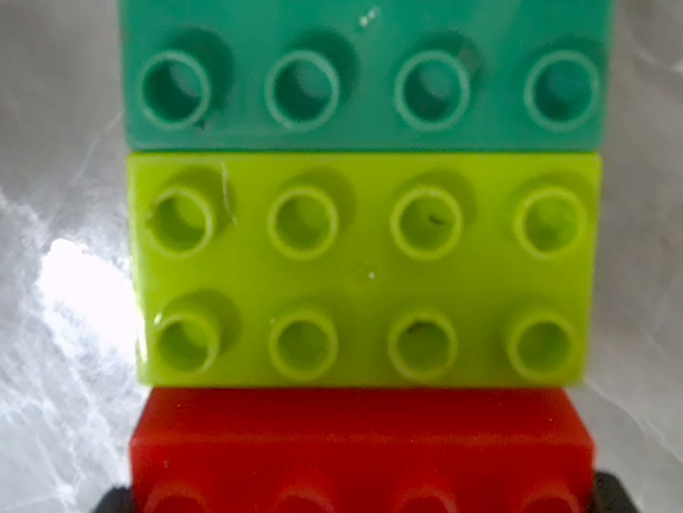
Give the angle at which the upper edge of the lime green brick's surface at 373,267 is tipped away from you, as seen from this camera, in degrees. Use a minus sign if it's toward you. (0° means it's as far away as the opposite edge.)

-18

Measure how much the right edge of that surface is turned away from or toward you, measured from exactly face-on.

Away from me by 5°.

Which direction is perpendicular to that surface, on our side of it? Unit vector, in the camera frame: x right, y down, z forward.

[0.03, 0.30, -0.95]

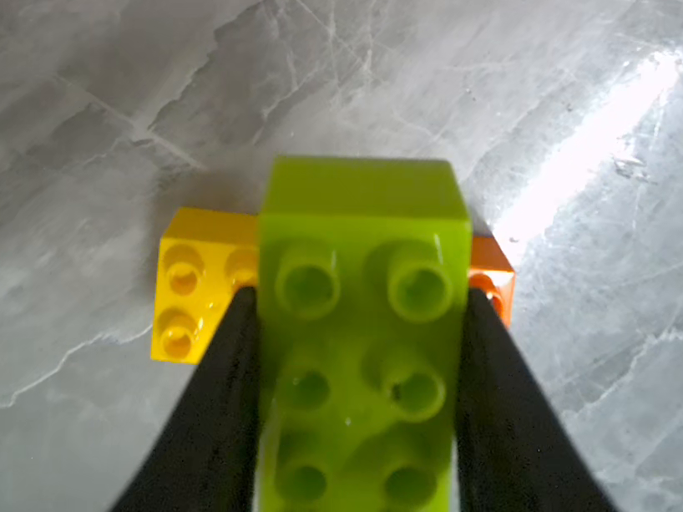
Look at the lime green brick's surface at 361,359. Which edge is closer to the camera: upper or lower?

The upper edge.

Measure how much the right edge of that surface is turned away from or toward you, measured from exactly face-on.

Toward me by 1°.

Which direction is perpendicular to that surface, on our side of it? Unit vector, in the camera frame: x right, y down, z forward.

[-0.04, 0.44, -0.90]

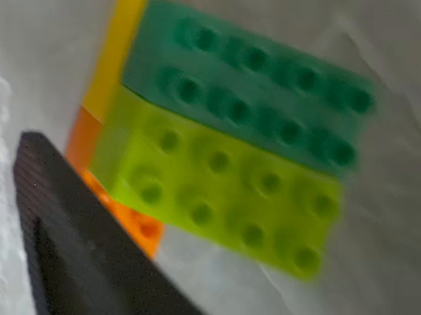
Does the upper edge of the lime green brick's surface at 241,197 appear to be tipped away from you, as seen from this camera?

No.

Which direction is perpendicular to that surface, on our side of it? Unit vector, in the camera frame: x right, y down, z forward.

[0.52, 0.32, -0.79]

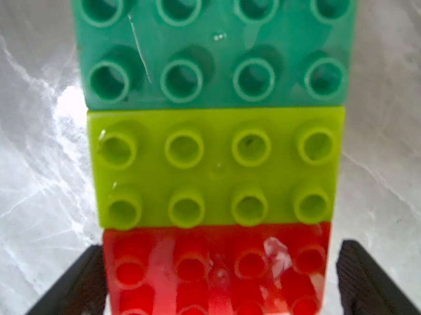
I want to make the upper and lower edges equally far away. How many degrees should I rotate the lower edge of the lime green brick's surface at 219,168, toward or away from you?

Turn it toward me by 30°.

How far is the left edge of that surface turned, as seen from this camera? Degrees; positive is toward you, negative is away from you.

4

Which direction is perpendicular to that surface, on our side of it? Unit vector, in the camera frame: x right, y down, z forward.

[0.03, 0.47, -0.88]

